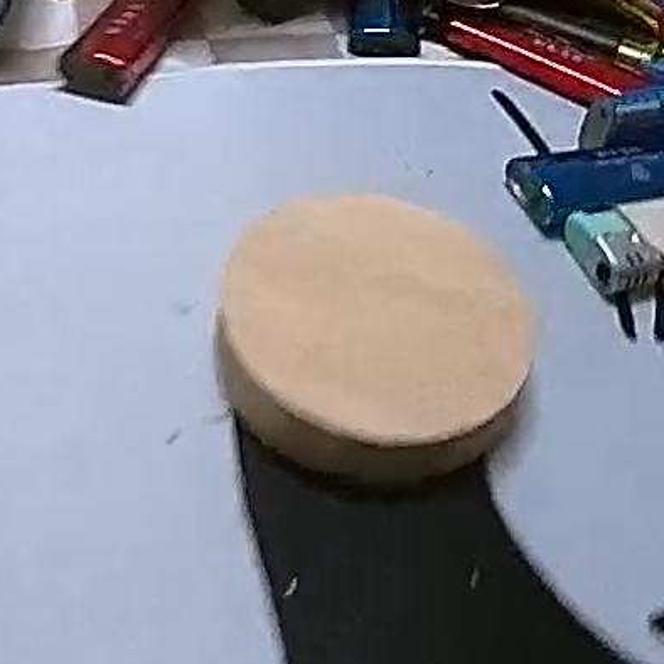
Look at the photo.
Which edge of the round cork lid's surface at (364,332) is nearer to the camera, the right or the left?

The left edge.

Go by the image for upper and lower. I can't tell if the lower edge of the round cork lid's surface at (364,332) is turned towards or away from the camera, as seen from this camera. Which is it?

Towards the camera.

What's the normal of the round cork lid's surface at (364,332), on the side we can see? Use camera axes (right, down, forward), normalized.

(0.17, -0.62, -0.77)

